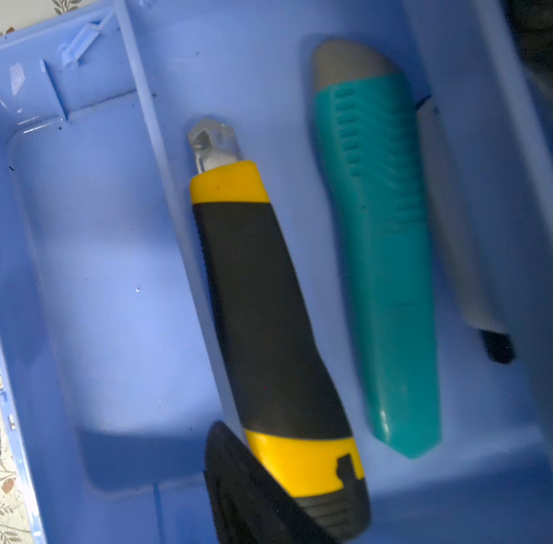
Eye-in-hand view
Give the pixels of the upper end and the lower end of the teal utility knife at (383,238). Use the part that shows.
(354,26) and (414,458)
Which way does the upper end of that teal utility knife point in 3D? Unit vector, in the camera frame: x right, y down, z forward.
(-0.12, -0.99, -0.08)
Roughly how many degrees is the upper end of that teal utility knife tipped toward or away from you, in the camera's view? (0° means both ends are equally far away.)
2 degrees toward me
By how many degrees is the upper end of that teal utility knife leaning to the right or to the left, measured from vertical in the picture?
8 degrees to the left
